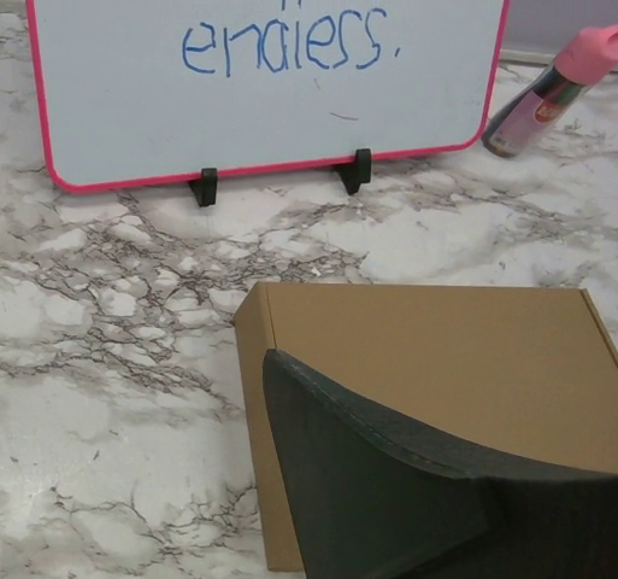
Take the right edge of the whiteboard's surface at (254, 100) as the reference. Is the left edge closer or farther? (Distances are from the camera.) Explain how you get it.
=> Normal (right, down, forward): x=0.51, y=0.35, z=-0.79
Result: closer
